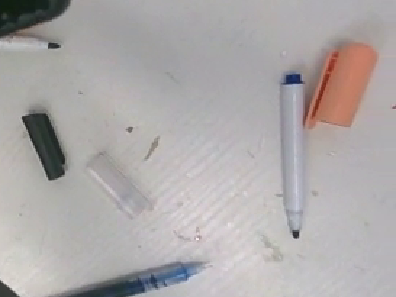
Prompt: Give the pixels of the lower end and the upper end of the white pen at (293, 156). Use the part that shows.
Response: (293, 238) and (292, 74)

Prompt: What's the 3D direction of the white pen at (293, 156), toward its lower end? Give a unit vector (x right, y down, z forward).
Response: x=0.04, y=0.99, z=0.13

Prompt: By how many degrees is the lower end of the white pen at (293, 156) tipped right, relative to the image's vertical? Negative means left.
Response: 1

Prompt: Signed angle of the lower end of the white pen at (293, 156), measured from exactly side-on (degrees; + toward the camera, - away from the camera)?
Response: -8

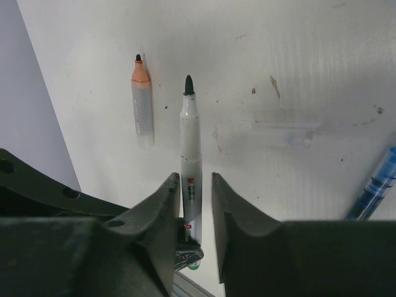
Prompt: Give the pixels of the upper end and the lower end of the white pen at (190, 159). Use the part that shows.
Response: (187, 75) and (194, 244)

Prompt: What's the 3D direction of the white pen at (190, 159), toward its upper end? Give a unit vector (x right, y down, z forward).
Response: x=-0.02, y=-0.86, z=-0.51

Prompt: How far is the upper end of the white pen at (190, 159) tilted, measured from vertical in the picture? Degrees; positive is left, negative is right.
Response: 2

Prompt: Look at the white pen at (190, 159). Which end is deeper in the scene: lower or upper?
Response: Lower

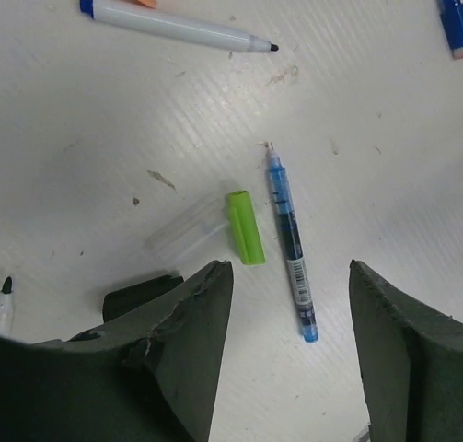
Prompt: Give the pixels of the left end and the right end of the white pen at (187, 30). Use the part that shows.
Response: (81, 8) and (278, 48)

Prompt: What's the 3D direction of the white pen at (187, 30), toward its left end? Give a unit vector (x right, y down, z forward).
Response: x=-0.97, y=0.00, z=-0.25

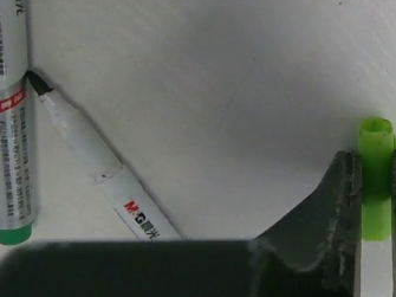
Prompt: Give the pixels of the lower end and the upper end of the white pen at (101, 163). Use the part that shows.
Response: (167, 248) and (30, 70)

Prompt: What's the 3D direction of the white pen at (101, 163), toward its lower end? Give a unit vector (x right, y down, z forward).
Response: x=0.52, y=0.81, z=0.28

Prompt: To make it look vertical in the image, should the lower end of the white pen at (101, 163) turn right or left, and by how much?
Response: Turn it 38 degrees left

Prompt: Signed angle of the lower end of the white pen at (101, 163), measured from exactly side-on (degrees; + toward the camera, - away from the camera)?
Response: -12

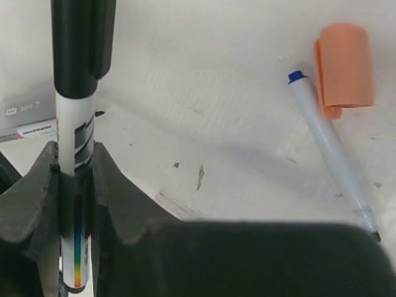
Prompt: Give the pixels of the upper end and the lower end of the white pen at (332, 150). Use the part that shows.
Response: (291, 72) and (379, 240)

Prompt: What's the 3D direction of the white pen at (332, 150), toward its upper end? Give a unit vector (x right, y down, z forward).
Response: x=-0.36, y=-0.93, z=0.12

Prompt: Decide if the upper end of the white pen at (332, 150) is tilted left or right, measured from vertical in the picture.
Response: Left

